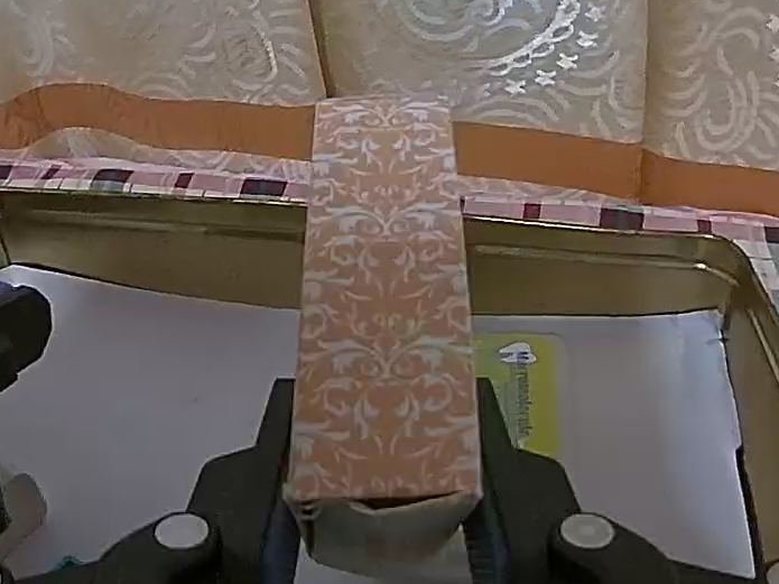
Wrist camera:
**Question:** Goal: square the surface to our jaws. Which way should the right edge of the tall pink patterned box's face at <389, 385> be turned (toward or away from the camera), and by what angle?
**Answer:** Turn it 5 degrees away from the camera

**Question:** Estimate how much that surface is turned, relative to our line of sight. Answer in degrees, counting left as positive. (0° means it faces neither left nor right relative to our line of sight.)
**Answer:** 5

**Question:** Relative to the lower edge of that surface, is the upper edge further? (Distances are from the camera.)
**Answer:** Yes

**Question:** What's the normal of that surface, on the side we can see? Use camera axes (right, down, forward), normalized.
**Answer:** x=-0.08, y=-0.58, z=-0.81

